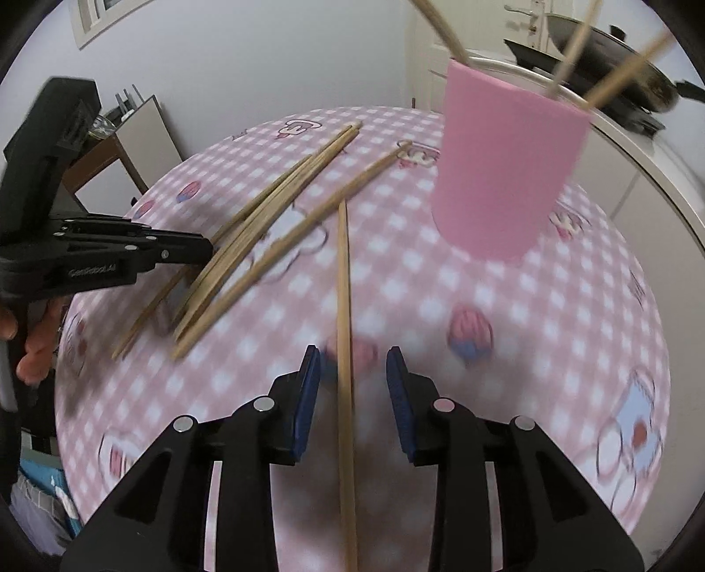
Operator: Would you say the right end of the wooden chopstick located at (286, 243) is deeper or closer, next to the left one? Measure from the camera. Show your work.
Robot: Ends: right (411, 143); left (173, 357)
Axis, left to right (right, down, forward): (0.62, -0.68, 0.38)
Result: Deeper.
